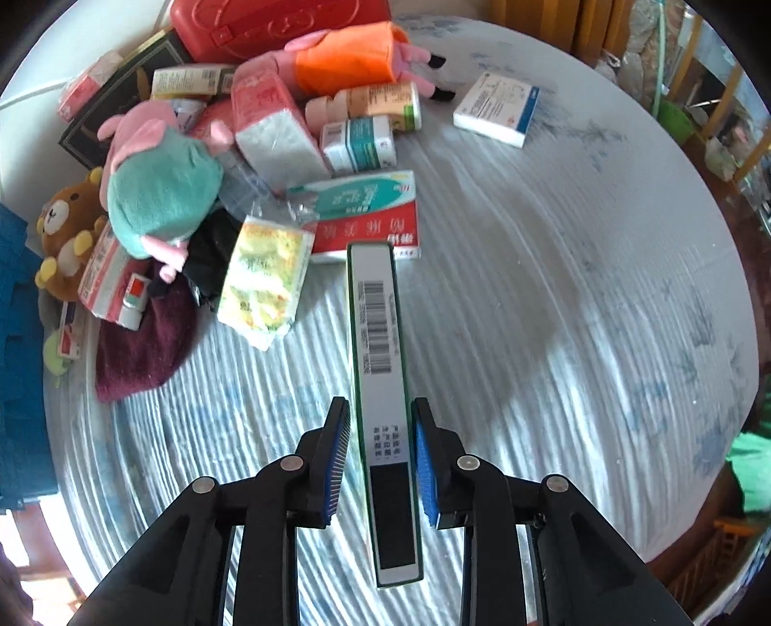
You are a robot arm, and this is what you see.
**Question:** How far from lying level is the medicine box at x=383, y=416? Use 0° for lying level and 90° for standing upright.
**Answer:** 1°.

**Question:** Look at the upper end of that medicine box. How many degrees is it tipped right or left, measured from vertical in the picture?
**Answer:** 5° left.

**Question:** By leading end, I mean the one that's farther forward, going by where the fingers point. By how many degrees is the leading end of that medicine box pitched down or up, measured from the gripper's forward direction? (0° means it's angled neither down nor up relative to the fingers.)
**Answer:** 59° up.

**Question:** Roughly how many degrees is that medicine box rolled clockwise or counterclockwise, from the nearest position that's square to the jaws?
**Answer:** 5° counterclockwise.

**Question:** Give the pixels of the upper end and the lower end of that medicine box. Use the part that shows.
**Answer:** x=369, y=241 and x=397, y=586

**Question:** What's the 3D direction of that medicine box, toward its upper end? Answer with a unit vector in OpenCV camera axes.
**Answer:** (-0.08, -0.94, 0.32)

